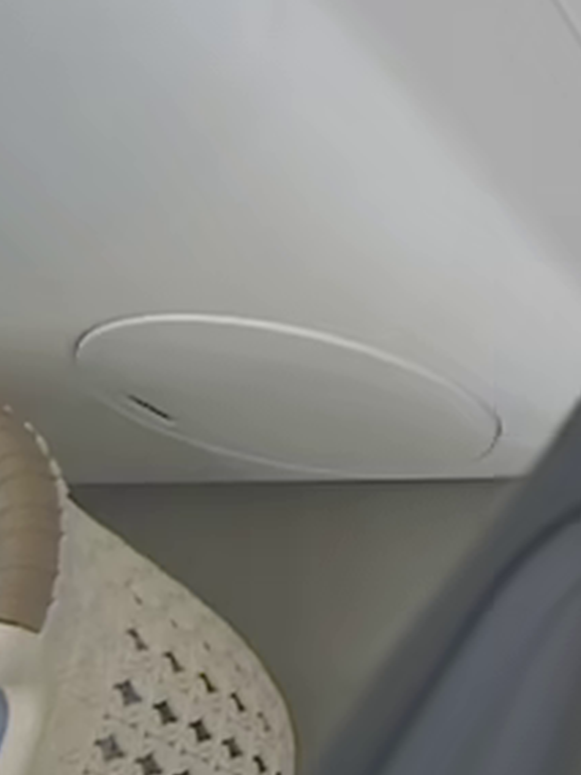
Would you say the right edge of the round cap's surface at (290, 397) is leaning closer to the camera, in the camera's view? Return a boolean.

True

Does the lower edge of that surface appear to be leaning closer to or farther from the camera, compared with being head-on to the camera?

Farther from the camera

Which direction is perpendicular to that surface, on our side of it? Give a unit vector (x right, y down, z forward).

x=-0.29, y=0.90, z=-0.34

